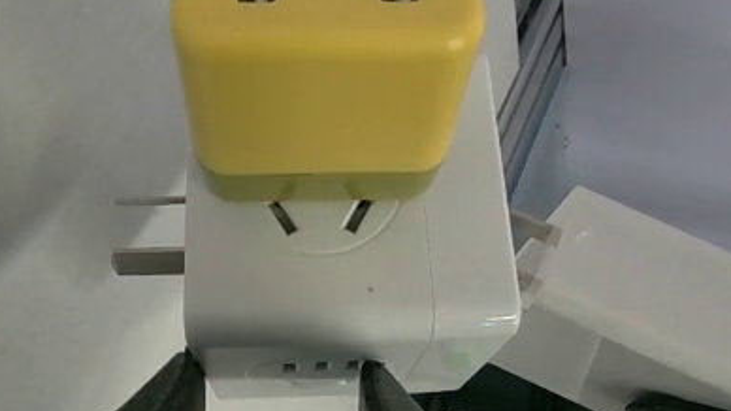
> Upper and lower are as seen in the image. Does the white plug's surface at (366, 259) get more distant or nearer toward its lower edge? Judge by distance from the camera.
Nearer
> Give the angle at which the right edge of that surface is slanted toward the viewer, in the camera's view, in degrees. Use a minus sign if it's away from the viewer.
-7
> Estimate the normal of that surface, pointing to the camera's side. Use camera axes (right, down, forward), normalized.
[0.11, -0.34, -0.93]
